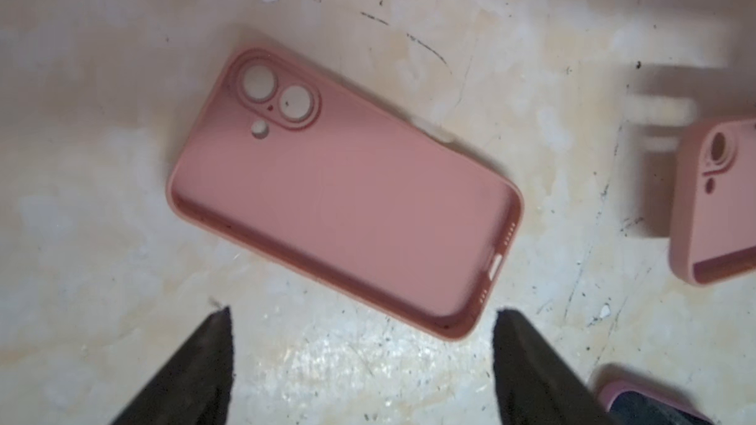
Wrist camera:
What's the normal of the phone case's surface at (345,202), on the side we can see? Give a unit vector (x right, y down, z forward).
(0.23, 0.23, -0.95)
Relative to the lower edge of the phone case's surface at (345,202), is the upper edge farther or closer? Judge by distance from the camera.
Closer.
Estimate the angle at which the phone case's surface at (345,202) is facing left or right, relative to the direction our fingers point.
Right by 12 deg.
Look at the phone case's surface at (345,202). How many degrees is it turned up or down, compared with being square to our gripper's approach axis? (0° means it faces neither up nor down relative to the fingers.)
Up by 27 deg.
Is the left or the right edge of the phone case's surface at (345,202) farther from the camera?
Right.
